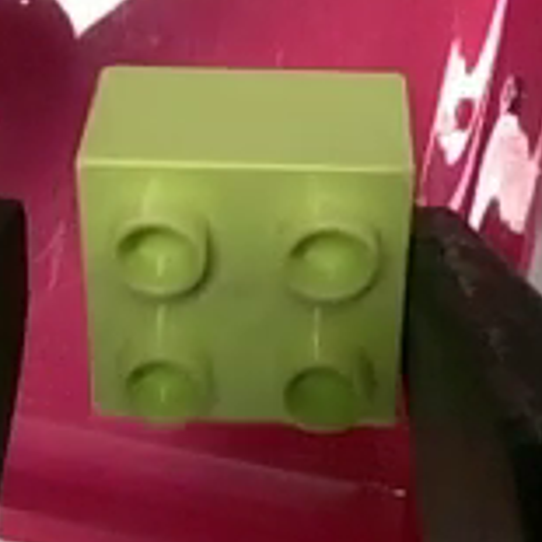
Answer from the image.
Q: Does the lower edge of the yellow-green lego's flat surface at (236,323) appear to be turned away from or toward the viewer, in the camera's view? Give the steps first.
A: Normal (right, down, forward): [-0.03, 0.48, -0.88]
Result: away
